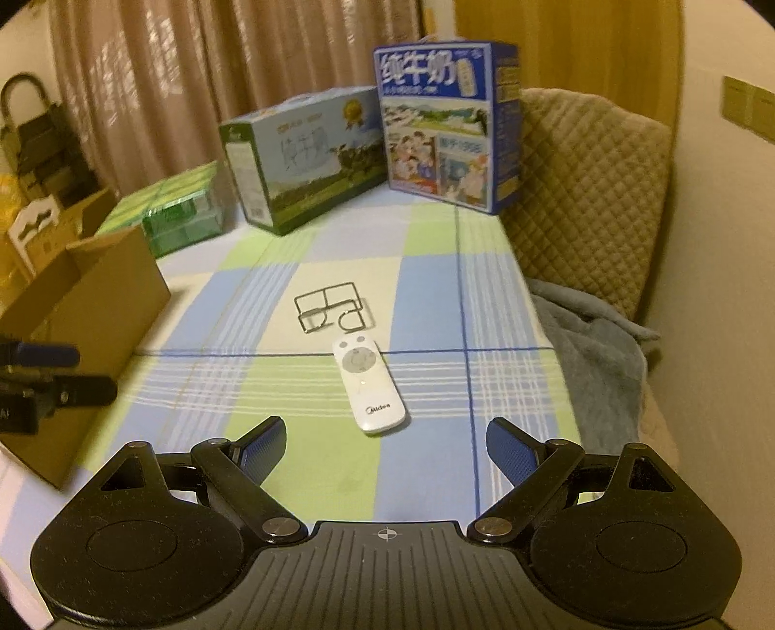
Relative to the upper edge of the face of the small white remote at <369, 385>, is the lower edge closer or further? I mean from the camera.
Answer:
Closer.
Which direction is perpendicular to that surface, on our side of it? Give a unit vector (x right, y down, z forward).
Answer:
(-0.13, -0.75, -0.65)
